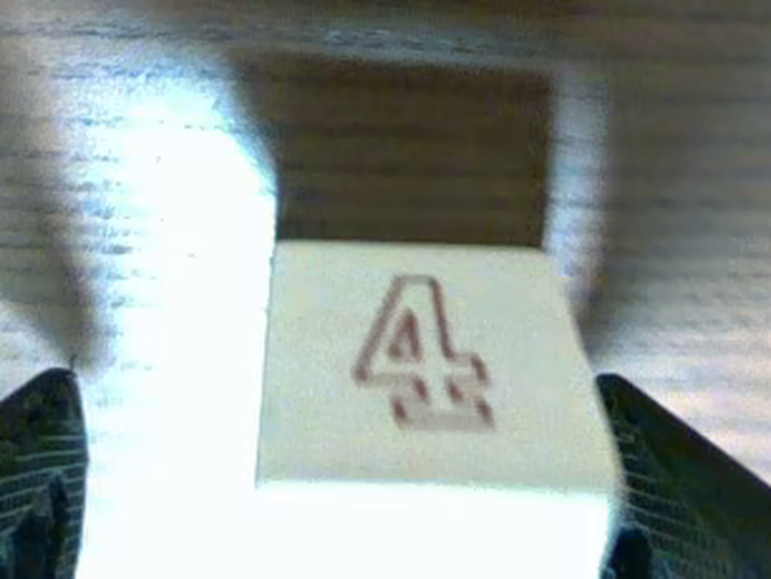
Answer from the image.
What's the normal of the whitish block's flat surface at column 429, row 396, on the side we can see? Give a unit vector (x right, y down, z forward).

x=0.10, y=-0.71, z=-0.70

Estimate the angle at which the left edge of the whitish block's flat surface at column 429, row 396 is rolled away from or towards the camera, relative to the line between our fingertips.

Towards by 3 deg

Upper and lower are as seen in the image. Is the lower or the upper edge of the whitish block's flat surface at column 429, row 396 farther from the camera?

Upper

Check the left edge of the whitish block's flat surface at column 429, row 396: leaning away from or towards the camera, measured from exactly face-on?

Towards

